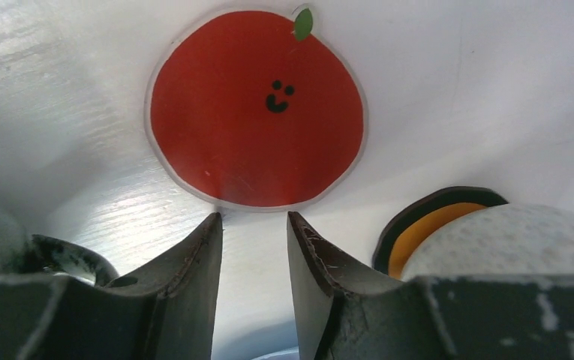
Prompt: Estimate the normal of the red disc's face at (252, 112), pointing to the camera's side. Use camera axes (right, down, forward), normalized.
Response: [0.17, 0.54, -0.82]

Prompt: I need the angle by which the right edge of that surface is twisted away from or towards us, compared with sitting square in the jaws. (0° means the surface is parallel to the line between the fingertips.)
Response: away by 6°

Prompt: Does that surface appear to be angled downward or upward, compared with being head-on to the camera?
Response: down

